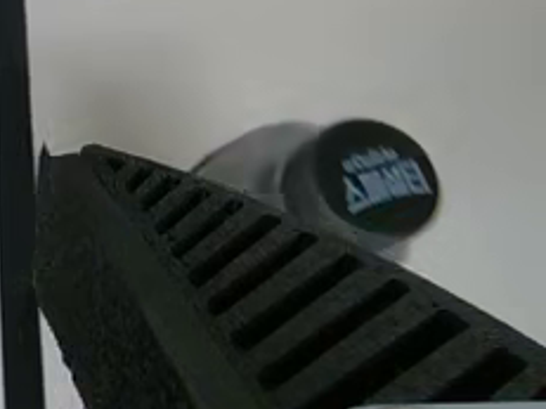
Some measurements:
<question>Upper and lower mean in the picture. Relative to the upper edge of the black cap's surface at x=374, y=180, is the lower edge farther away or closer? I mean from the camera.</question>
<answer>Closer.</answer>
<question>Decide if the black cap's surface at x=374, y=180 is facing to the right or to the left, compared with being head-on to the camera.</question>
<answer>Right.</answer>
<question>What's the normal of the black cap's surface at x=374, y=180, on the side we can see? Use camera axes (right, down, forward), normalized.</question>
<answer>(0.43, -0.32, -0.84)</answer>
